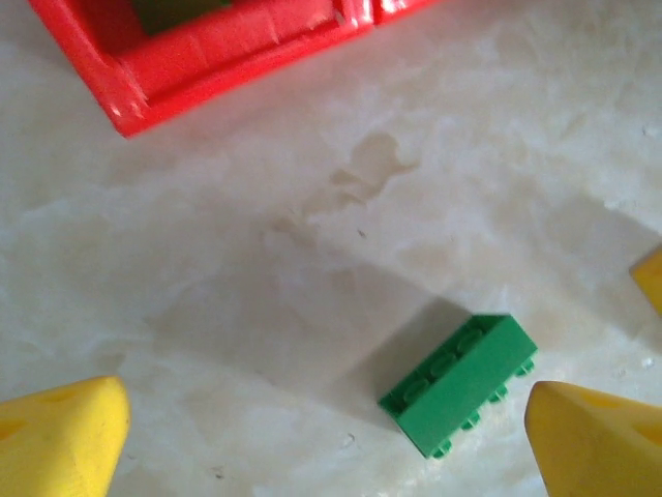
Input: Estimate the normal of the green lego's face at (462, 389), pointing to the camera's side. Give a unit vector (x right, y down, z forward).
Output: x=0.10, y=-0.15, z=-0.98
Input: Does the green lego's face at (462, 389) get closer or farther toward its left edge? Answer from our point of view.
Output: Closer.
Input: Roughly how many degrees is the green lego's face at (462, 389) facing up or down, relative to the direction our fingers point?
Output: Up by 34°.
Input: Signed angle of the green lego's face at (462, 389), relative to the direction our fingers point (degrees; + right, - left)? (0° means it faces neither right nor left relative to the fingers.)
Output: 6
